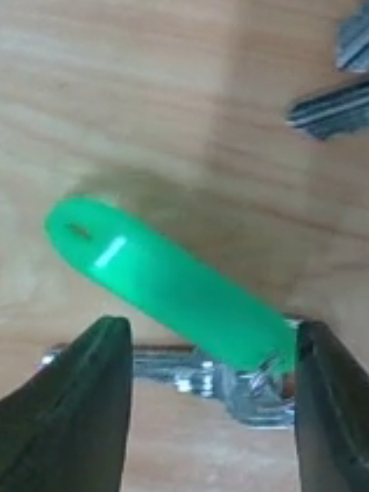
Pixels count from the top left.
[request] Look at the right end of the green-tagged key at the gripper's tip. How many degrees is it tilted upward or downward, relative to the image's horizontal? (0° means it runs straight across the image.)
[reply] 32 deg down
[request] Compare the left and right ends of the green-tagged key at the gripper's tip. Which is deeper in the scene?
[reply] right
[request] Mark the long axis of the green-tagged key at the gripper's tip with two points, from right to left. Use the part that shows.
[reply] (295, 364) and (52, 209)
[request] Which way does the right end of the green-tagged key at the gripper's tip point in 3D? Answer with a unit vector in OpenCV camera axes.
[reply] [0.82, 0.54, 0.18]
